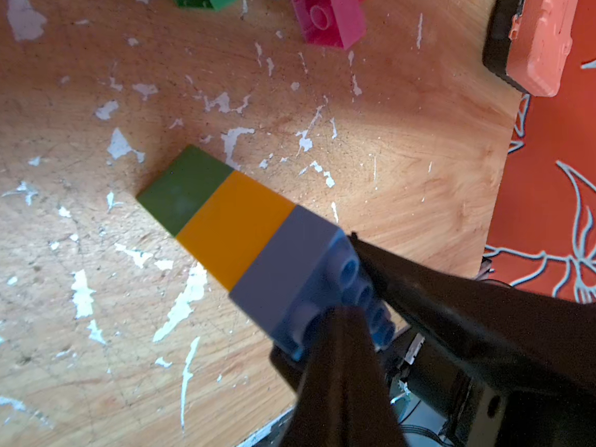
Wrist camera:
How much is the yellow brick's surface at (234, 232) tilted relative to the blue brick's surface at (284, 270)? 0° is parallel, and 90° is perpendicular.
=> 1 degree
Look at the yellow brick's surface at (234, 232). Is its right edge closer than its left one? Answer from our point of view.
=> yes
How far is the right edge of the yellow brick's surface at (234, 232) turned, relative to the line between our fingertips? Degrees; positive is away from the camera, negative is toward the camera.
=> -21
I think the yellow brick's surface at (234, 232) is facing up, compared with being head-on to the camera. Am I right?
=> yes
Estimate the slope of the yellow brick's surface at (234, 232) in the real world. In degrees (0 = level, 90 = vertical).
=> 89 degrees
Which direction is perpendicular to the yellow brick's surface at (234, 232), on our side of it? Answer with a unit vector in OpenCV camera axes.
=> [-0.45, -0.46, -0.76]
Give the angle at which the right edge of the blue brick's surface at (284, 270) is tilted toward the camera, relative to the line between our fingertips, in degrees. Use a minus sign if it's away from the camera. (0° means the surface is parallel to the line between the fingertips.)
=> 20
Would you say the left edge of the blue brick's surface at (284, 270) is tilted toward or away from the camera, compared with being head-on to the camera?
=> away
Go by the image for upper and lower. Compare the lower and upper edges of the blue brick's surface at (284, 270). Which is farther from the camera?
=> upper
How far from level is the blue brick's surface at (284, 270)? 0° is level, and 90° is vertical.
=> 88 degrees
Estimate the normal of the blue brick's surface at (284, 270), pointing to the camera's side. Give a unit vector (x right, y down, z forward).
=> [-0.43, -0.47, -0.77]
